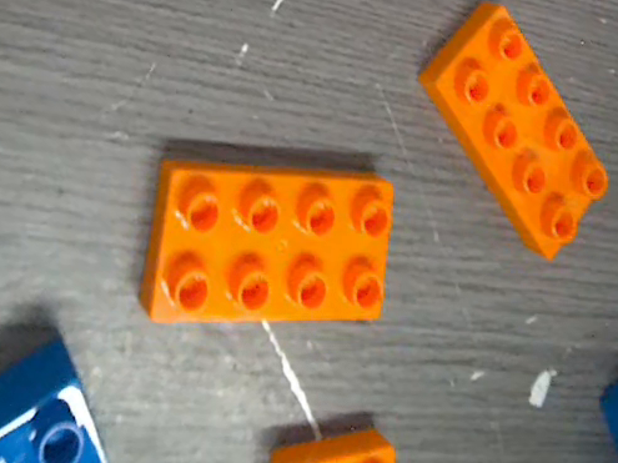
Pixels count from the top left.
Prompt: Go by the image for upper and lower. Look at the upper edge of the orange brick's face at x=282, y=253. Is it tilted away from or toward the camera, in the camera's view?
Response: Toward

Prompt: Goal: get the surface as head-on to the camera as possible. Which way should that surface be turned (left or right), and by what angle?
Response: Turn it 27 degrees left

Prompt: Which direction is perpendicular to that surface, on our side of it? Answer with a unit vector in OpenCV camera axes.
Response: (0.47, 0.22, -0.85)

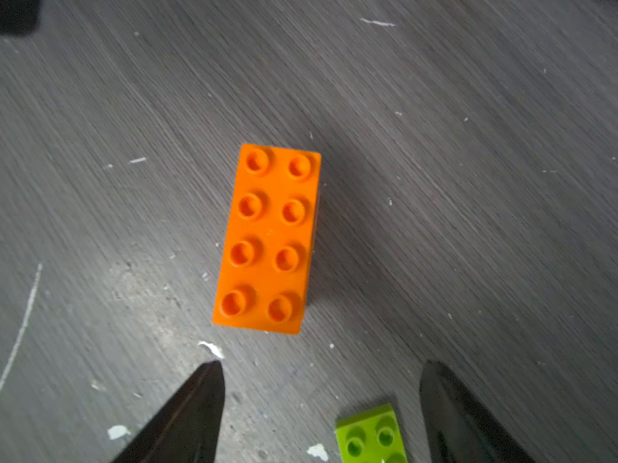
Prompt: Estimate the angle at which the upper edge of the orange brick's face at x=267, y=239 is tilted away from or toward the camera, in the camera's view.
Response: 5 degrees away

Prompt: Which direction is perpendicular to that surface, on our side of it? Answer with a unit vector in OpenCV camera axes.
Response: (-0.05, -0.11, -0.99)

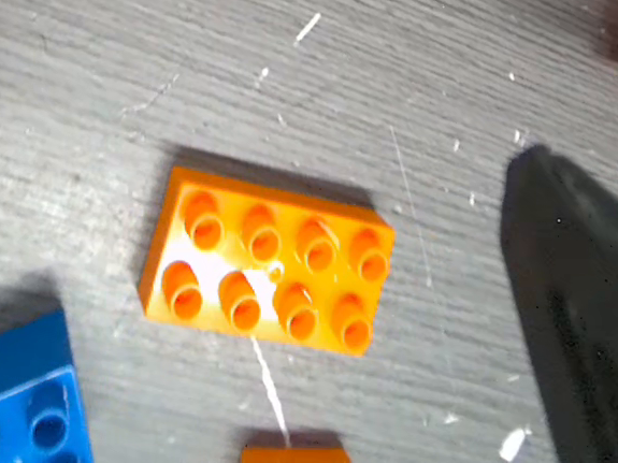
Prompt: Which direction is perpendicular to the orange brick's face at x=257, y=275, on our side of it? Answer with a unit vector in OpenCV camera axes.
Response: (0.44, 0.38, -0.81)

